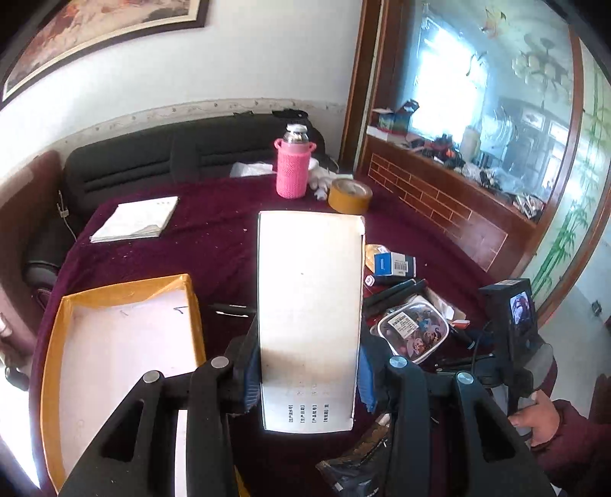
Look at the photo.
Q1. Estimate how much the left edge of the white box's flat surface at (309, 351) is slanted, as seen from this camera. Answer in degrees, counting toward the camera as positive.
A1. 1

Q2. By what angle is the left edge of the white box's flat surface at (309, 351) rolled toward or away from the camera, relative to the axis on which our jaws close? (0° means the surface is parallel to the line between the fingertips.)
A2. 0°

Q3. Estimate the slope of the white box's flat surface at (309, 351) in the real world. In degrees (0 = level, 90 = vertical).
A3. 49°

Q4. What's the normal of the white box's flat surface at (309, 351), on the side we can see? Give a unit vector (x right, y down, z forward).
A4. (0.01, -0.10, -1.00)

